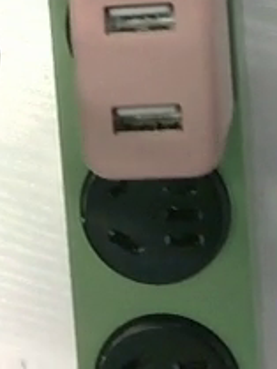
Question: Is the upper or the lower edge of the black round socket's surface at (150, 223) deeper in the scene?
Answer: Lower

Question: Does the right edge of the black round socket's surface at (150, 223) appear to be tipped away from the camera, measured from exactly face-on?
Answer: No

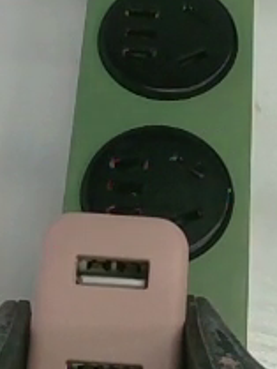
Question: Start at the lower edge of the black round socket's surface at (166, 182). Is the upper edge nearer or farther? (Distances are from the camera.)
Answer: Farther

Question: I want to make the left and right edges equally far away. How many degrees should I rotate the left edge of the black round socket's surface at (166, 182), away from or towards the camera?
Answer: Turn it towards the camera by 1°

